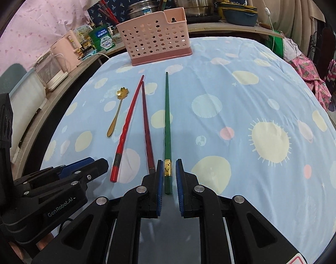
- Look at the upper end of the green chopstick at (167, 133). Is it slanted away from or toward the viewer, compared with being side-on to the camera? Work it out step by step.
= Ends: upper (166, 72); lower (168, 194)
Axis, lower to upper (right, down, forward): x=-0.01, y=-0.80, z=0.60
Result: Away.
